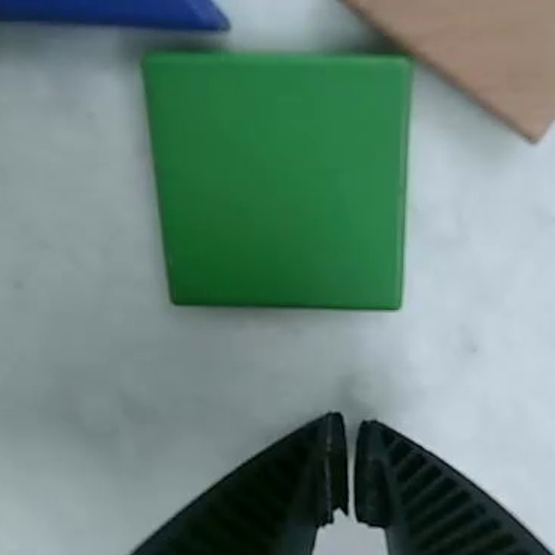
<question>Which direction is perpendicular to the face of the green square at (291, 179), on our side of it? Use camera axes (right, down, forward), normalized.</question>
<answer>(-0.20, 0.30, -0.93)</answer>
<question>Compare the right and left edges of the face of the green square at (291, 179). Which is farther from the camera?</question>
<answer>left</answer>
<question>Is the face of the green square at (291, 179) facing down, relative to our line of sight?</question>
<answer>yes</answer>
